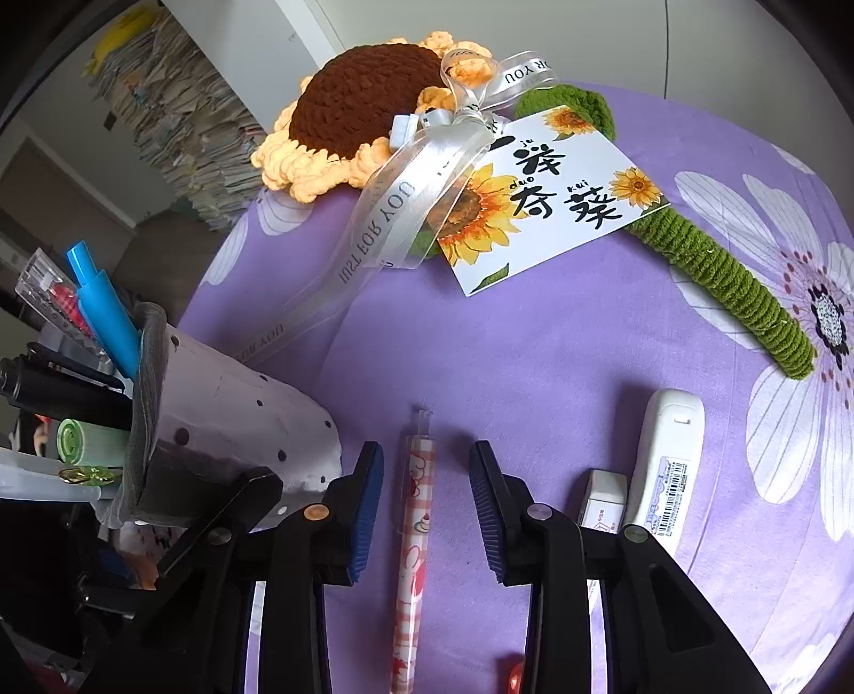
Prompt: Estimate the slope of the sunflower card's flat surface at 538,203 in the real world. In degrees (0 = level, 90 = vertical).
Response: 9°

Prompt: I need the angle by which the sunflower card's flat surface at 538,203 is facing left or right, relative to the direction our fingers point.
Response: left by 21°

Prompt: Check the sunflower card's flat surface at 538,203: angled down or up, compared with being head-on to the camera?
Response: up

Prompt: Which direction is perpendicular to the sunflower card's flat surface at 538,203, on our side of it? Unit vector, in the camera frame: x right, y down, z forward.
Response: (-0.32, -0.24, -0.92)

